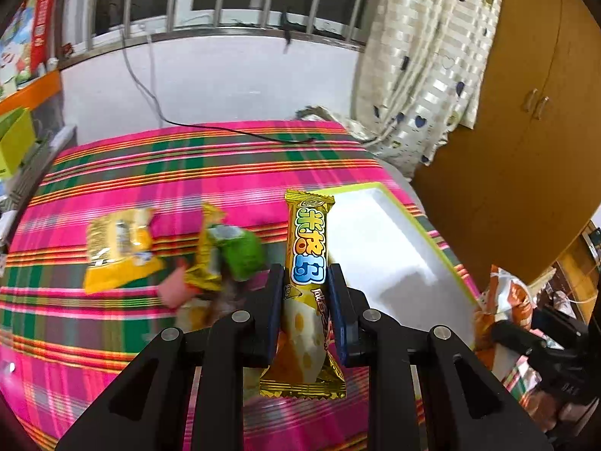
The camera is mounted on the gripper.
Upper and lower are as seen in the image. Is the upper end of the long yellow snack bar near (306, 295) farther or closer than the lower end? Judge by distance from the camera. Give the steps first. Ends: upper (307, 190); lower (303, 398)
Axis, lower to upper (right, down, forward): x=0.03, y=-0.81, z=0.58
Result: farther
